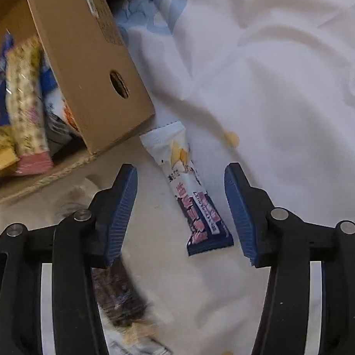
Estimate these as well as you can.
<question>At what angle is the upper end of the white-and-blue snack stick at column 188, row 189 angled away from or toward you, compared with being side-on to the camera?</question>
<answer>1° away from me</answer>
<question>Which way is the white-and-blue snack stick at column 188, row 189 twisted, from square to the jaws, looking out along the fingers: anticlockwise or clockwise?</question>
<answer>anticlockwise</answer>
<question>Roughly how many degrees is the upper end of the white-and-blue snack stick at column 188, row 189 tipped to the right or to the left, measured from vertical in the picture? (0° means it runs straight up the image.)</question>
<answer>25° to the left</answer>
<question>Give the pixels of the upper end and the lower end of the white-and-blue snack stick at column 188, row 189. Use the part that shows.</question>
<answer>column 159, row 126 and column 219, row 251</answer>
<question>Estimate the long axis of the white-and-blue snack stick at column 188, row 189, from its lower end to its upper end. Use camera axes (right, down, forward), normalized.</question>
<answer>x=-0.41, y=-0.91, z=0.08</answer>
